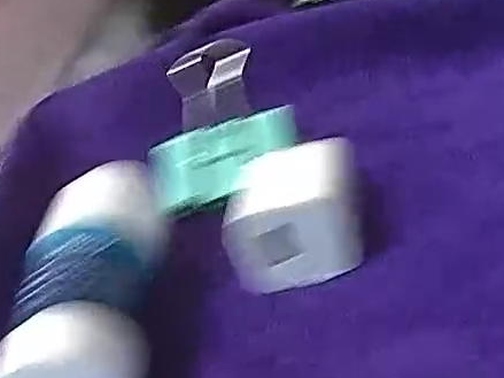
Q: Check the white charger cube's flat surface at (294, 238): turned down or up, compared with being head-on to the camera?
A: down
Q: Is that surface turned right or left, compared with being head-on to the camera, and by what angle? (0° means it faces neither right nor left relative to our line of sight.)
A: left by 5°
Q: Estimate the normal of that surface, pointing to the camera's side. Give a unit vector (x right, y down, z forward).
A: x=-0.12, y=0.49, z=-0.86
